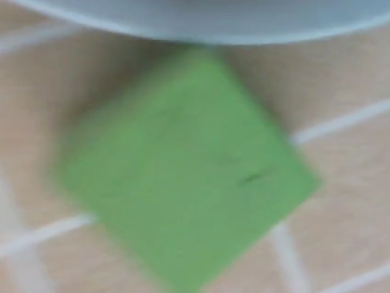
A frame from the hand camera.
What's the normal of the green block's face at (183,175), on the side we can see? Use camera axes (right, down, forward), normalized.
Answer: (0.04, 0.30, -0.95)
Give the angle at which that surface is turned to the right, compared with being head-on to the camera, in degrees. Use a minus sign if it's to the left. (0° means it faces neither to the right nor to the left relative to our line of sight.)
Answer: 2
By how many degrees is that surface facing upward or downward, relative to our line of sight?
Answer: Down by 19°
